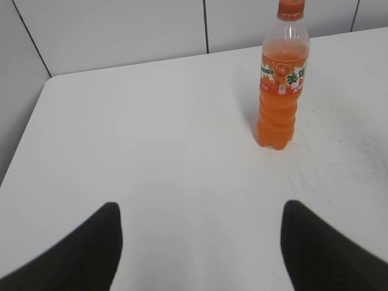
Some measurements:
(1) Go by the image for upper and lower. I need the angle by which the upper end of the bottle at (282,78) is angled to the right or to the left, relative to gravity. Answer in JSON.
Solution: {"direction": "none", "degrees": 0}
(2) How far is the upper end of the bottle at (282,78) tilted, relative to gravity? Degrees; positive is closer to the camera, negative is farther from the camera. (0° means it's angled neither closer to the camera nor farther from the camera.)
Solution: -2
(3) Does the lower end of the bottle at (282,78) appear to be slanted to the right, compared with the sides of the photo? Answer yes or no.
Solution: No.
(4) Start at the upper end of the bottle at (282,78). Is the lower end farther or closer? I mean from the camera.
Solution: Farther.
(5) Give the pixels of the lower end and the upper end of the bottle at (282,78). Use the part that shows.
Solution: (271,148) and (293,0)
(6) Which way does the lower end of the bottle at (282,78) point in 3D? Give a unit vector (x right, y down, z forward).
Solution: (0.08, 0.70, 0.71)
